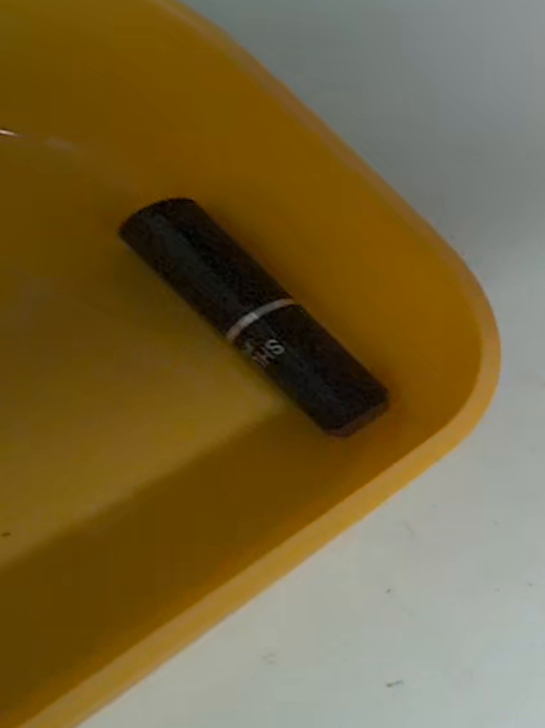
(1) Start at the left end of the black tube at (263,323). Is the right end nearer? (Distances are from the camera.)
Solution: Yes
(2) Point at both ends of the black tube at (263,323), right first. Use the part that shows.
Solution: (370,423) and (140,208)
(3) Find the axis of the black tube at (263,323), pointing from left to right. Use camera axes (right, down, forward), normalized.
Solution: [0.61, 0.73, -0.30]
